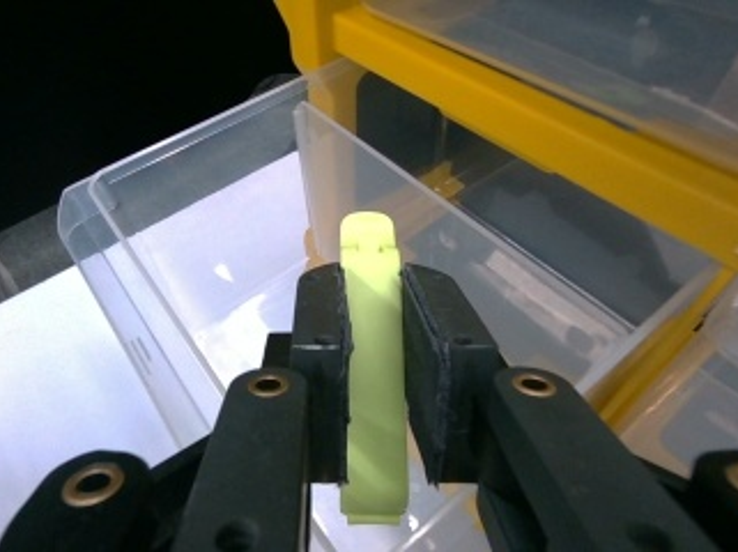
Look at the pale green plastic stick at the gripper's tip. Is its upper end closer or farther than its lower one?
Farther.
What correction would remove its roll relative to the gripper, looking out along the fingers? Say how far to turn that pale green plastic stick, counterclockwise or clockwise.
Turn it 1 degree clockwise.
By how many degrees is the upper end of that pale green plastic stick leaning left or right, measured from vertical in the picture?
3 degrees left.
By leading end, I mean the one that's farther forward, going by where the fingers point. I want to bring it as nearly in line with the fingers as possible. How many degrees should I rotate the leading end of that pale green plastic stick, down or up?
Turn it 51 degrees down.
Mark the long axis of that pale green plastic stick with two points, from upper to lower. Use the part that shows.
(370, 212) and (385, 523)
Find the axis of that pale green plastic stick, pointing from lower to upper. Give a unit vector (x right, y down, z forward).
(-0.04, -0.93, 0.36)
